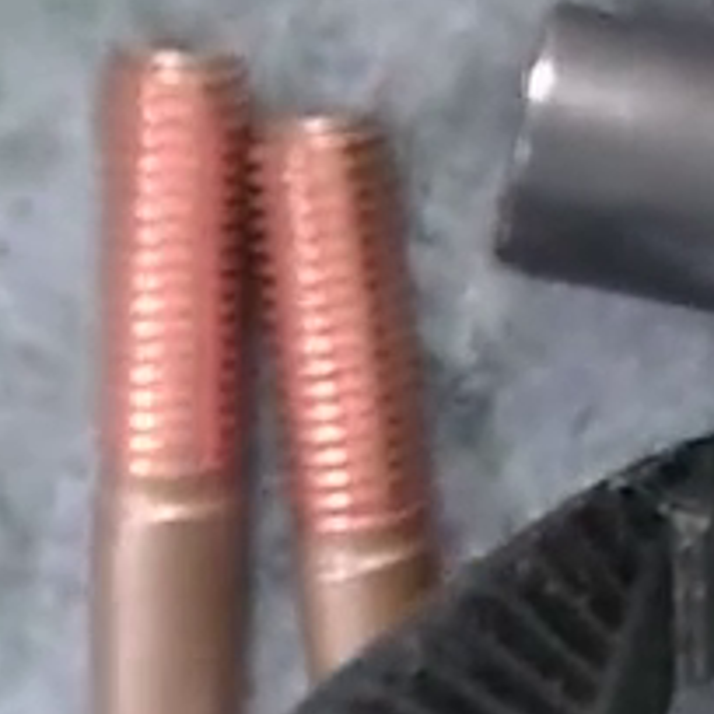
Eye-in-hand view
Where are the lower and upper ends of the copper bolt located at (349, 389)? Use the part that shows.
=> (374, 667) and (325, 118)
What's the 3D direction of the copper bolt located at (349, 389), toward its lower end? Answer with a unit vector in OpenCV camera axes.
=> (0.10, 0.98, 0.16)
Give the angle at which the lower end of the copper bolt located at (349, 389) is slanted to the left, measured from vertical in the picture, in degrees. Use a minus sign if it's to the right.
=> -5
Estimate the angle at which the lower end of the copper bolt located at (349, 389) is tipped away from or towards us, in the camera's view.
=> away by 11 deg
